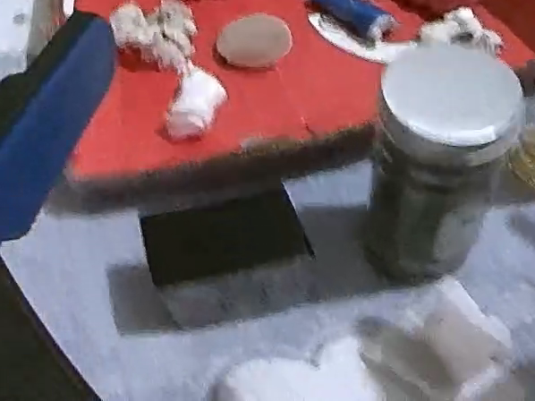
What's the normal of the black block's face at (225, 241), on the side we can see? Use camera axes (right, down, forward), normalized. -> x=-0.04, y=-0.50, z=-0.86
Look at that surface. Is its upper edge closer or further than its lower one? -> Further
